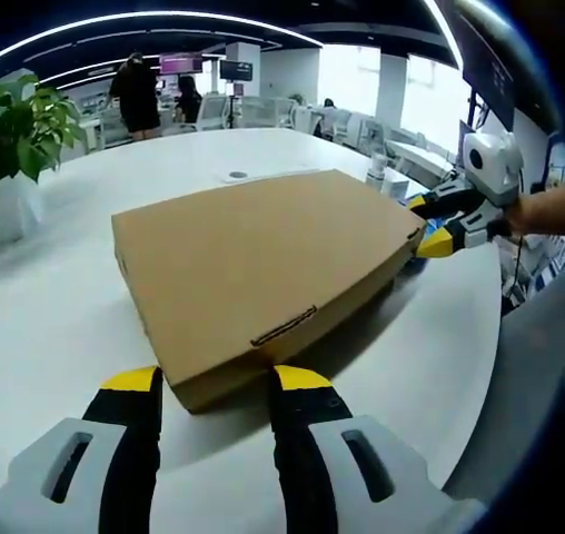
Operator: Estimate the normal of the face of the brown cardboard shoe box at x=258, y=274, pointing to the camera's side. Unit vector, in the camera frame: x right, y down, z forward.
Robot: x=0.17, y=-0.73, z=-0.66
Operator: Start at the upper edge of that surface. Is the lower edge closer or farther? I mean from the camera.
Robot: Closer.
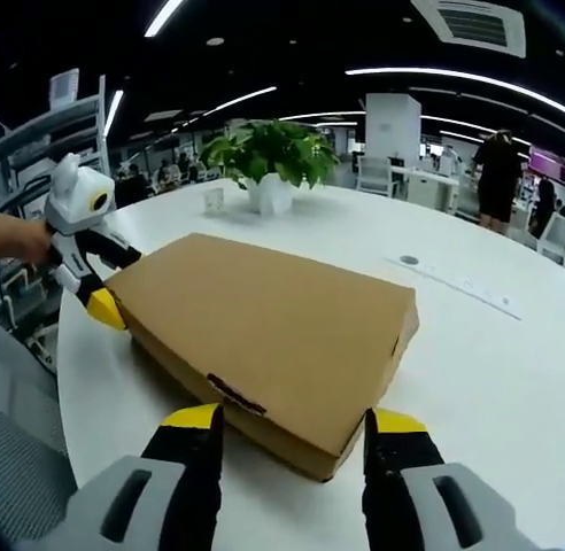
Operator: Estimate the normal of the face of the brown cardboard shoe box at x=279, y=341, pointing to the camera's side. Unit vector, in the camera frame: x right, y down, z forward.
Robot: x=-0.10, y=-0.85, z=-0.51
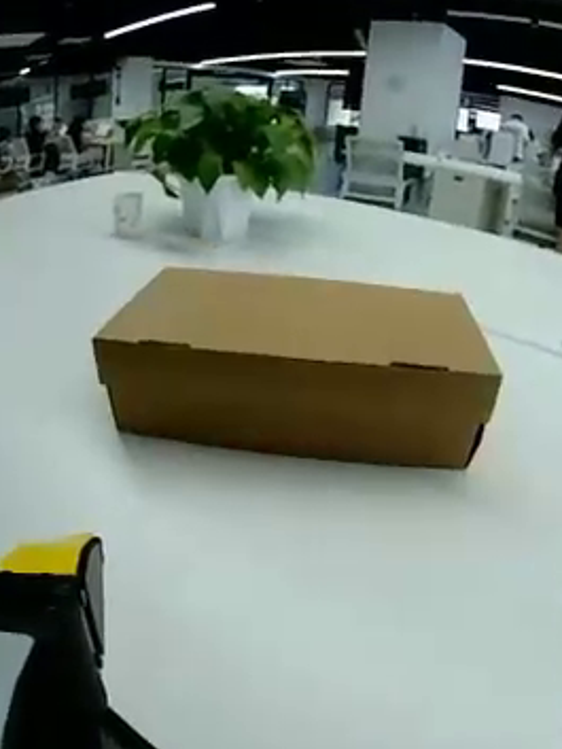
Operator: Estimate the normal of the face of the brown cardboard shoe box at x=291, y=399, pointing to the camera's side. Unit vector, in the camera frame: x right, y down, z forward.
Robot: x=-0.15, y=0.56, z=-0.82
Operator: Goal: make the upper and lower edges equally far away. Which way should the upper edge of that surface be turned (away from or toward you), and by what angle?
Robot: Turn it away from me by 37 deg.
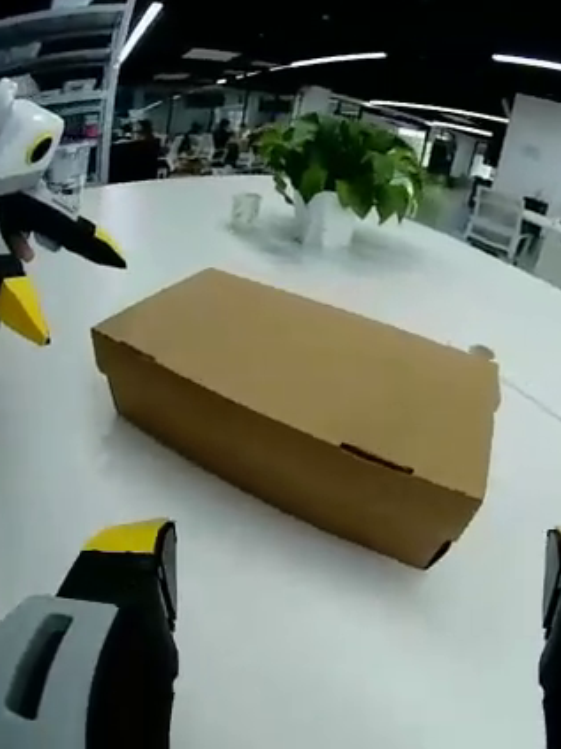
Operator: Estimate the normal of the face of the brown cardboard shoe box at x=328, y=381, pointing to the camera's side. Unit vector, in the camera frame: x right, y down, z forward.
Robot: x=0.06, y=-0.80, z=-0.59
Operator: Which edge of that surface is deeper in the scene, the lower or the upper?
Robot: Upper.
